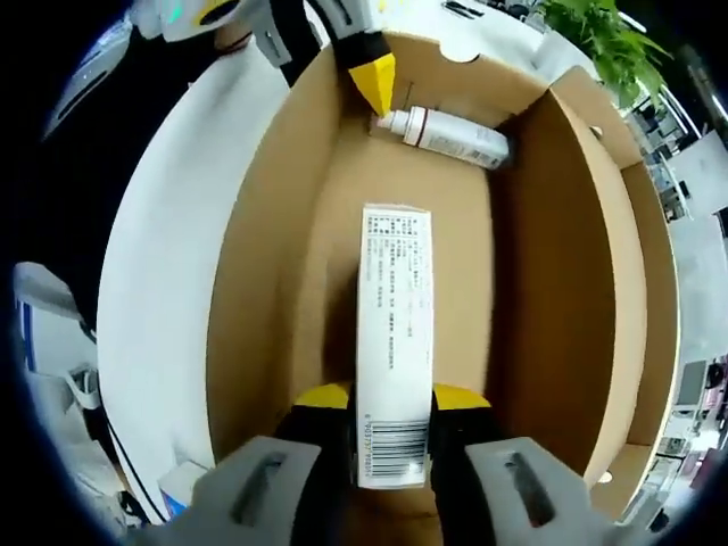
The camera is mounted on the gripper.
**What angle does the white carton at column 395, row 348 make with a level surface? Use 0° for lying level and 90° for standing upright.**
1°

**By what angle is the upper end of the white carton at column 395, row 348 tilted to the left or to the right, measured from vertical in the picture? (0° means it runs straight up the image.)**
1° right

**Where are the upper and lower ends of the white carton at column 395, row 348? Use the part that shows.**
column 395, row 204 and column 392, row 489

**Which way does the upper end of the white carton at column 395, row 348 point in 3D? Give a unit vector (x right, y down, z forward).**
[0.03, -0.97, 0.24]

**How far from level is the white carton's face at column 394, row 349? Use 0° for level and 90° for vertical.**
1°

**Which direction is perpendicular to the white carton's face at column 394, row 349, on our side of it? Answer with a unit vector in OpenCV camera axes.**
[0.05, -0.23, -0.97]

